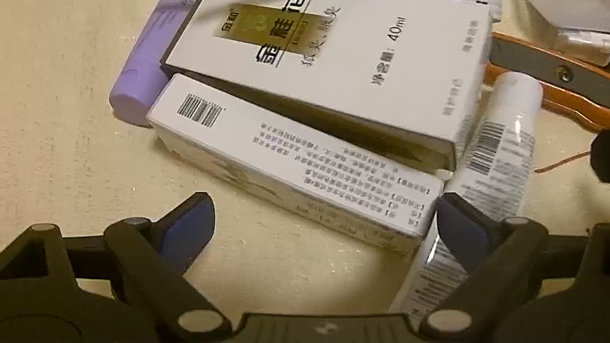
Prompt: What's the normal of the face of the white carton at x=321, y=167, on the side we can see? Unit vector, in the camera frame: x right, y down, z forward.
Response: x=-0.07, y=-0.24, z=-0.97

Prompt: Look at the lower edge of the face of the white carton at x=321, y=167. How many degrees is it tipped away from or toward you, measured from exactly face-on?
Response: Toward by 14°

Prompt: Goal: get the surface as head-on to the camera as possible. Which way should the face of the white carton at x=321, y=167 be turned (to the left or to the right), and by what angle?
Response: Turn it right by 2°

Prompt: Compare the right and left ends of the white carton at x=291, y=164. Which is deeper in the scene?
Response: Left

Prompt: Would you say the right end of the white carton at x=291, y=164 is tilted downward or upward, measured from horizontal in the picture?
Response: Down

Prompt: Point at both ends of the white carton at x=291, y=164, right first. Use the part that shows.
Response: x=430, y=222 and x=155, y=99

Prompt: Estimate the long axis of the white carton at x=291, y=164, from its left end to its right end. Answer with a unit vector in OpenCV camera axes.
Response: x=0.90, y=0.40, z=-0.16

